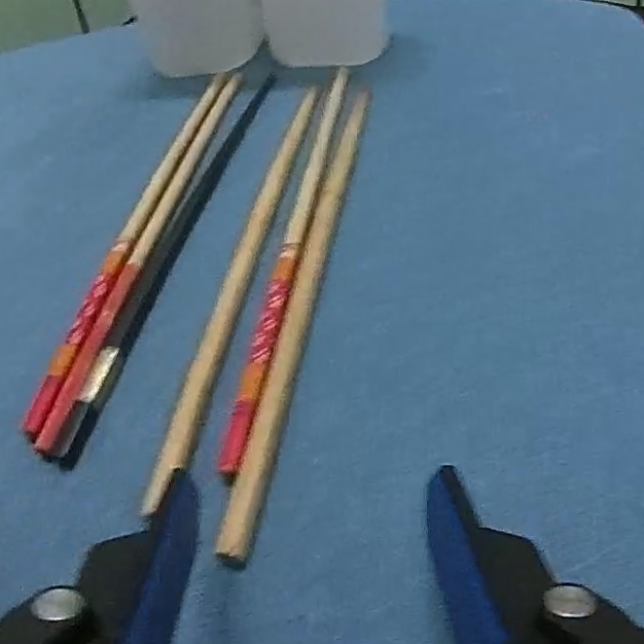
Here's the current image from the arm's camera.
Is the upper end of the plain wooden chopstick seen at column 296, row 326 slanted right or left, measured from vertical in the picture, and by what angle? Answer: right by 16°
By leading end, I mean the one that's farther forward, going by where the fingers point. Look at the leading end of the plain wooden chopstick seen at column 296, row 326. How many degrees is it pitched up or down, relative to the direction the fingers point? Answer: up by 32°
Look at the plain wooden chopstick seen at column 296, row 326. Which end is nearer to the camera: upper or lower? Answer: lower
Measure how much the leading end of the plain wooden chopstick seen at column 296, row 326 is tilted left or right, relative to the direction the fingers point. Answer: right by 13°
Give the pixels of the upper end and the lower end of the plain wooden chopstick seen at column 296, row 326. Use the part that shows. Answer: column 363, row 89 and column 230, row 564
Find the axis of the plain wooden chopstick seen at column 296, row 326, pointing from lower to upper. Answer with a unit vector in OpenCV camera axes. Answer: [0.18, -0.72, 0.67]
